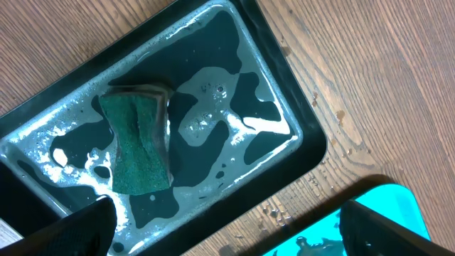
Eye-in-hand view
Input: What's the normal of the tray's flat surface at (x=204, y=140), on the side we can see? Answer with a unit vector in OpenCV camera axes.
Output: [0.16, 0.25, -0.96]
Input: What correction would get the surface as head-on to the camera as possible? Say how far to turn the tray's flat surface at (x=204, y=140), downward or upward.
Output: Turn it 17 degrees up.
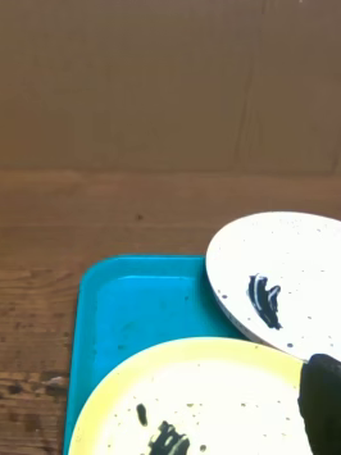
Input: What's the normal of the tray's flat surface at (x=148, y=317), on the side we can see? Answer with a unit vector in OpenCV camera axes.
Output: [0.10, -0.85, -0.52]
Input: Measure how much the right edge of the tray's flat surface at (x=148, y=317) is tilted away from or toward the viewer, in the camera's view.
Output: 7 degrees away.
